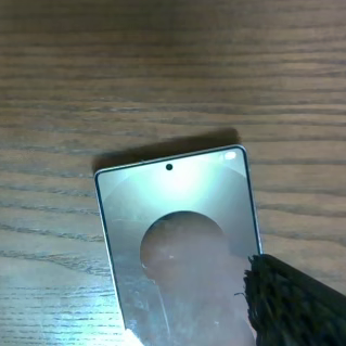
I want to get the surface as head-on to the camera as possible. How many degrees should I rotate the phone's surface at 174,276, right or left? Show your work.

Normal (right, down, forward): x=0.25, y=0.24, z=-0.94
Result: turn it 16° left

